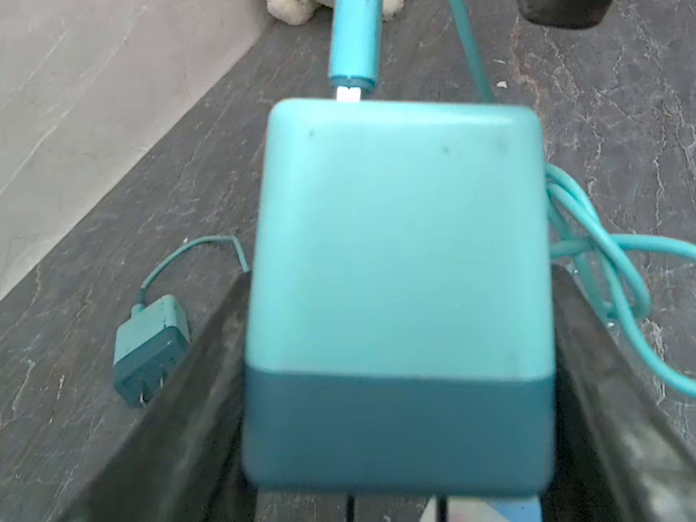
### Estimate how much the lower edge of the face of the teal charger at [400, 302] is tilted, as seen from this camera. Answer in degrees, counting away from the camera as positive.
13

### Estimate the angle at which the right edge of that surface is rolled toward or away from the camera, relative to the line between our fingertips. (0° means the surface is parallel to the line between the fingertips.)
3° toward the camera

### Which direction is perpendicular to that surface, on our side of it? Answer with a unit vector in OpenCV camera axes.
[-0.13, 0.16, -0.98]

